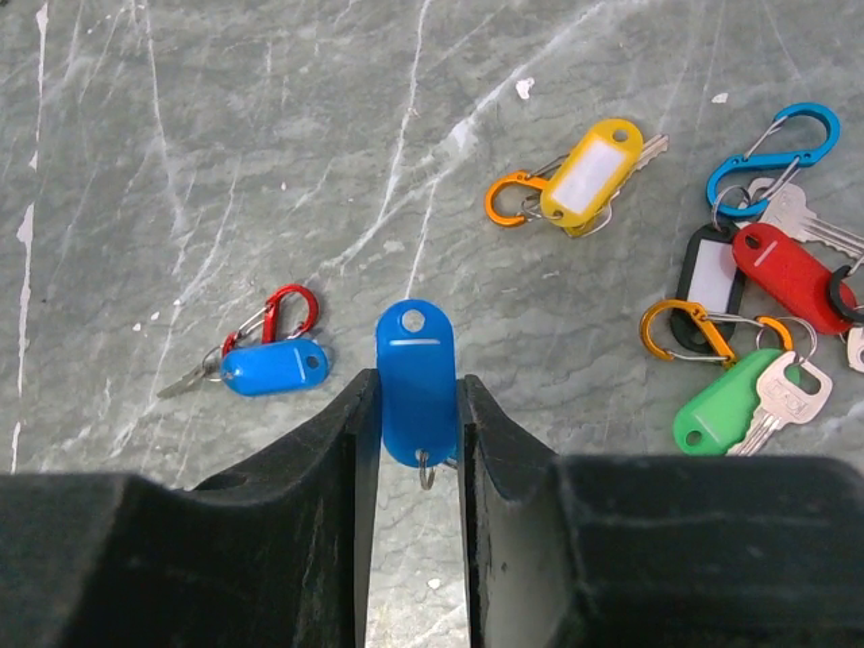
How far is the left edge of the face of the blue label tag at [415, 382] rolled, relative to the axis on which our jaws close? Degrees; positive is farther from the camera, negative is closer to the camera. 2
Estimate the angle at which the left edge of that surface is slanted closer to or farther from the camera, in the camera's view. 5 deg farther.
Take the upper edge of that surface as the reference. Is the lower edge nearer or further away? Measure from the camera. Further away.
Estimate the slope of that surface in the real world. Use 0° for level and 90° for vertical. 16 deg.
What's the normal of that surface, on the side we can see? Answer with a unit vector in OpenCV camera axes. (-0.06, 0.09, -0.99)
